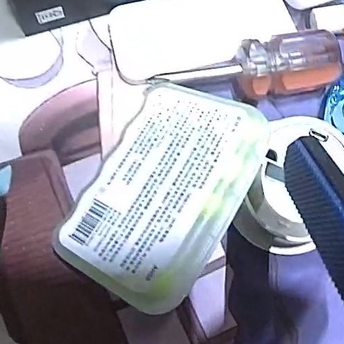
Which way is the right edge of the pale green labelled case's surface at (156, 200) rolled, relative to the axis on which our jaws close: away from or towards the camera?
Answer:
Towards the camera.
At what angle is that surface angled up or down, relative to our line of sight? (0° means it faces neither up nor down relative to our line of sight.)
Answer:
Up by 21°.
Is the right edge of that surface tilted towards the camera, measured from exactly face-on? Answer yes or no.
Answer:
Yes.
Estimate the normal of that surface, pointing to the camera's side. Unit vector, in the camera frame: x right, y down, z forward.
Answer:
(-0.27, -0.40, -0.88)
